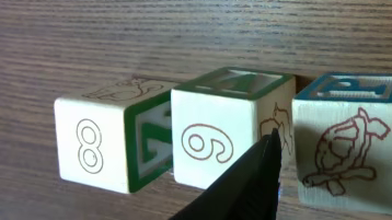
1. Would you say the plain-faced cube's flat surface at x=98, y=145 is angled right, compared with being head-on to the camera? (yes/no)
no
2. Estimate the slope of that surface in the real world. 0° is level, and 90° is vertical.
1°
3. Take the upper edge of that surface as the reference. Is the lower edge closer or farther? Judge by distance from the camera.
farther
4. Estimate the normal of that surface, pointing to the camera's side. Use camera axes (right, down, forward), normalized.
x=-0.59, y=0.31, z=-0.75
